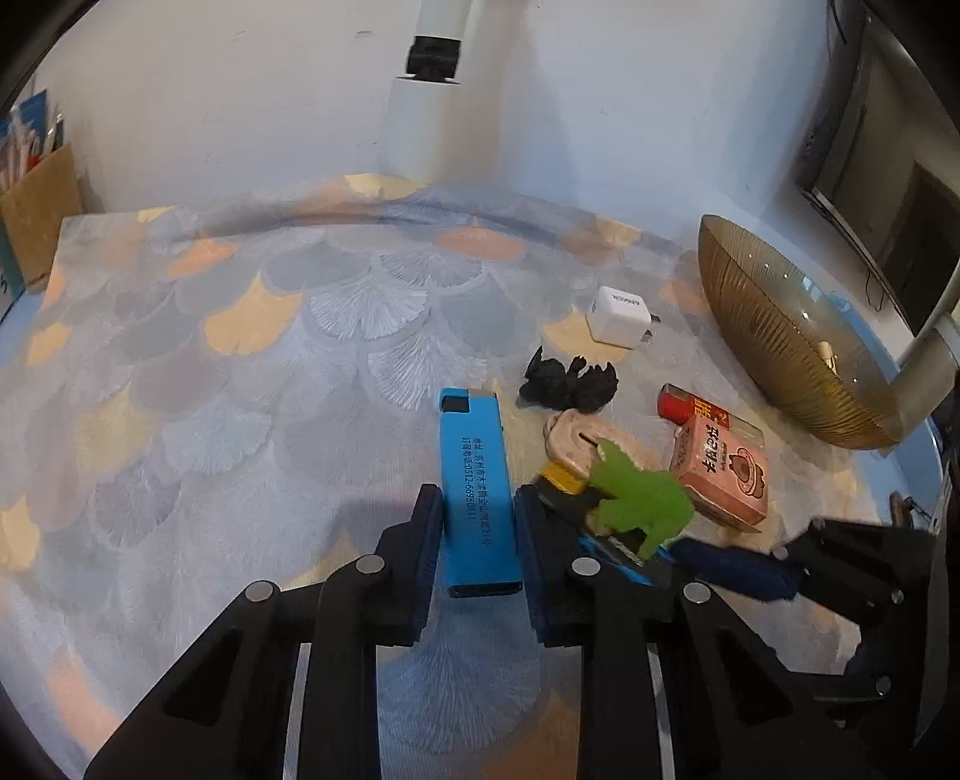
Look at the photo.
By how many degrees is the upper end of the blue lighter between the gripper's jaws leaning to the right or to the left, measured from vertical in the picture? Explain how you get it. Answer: Ends: upper (469, 386); lower (480, 596)
Result: 3 degrees to the left
